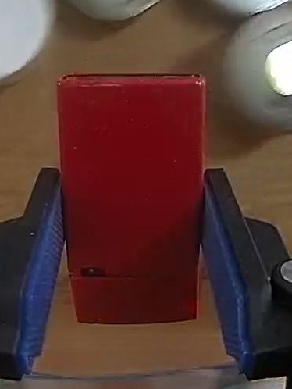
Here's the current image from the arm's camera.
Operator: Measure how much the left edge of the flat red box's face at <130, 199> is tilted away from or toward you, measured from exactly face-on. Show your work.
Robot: Normal (right, down, forward): x=0.03, y=0.41, z=-0.91
Result: 0 degrees
